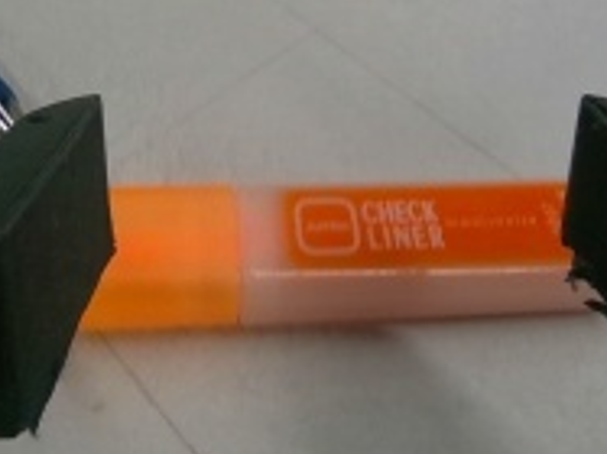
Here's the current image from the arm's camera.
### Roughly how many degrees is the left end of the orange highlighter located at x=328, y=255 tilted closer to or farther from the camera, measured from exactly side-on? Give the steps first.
Ends: left x=83, y=261; right x=583, y=249
Axis, right to left (right, down, forward): (-0.99, 0.02, -0.10)
Result: Closer by 9 degrees

